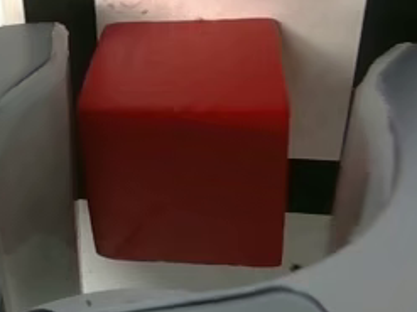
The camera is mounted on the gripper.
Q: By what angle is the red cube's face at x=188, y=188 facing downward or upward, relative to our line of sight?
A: Down by 33 degrees
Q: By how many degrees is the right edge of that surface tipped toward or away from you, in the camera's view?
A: Toward by 3 degrees
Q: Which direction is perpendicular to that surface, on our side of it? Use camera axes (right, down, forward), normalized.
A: [-0.02, 0.50, -0.86]
